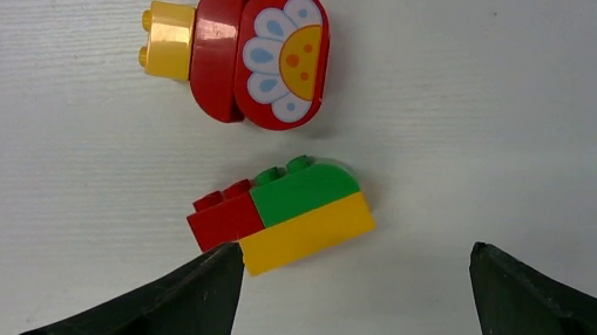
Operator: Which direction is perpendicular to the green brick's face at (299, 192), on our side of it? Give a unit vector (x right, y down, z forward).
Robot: [-0.10, 0.08, -0.99]
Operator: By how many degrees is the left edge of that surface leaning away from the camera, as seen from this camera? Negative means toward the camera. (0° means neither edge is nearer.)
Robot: 6
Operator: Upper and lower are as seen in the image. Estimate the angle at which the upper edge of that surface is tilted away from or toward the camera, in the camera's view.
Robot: 8 deg toward the camera
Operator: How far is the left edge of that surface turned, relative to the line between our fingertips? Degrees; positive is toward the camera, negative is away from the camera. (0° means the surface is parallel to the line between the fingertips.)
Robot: 2
